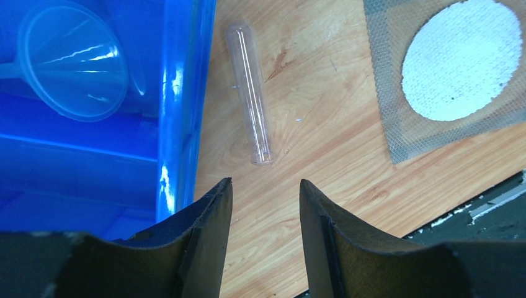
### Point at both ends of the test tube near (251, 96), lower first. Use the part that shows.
(264, 165) and (236, 21)

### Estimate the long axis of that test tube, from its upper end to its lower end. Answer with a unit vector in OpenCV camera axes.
[0.17, 0.90, 0.39]

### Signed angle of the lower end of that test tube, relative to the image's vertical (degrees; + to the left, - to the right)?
-11

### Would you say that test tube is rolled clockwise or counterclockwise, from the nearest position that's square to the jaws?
CCW.

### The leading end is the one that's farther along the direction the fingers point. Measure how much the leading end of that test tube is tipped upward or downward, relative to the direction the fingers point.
63° up.

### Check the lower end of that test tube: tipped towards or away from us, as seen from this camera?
Away.

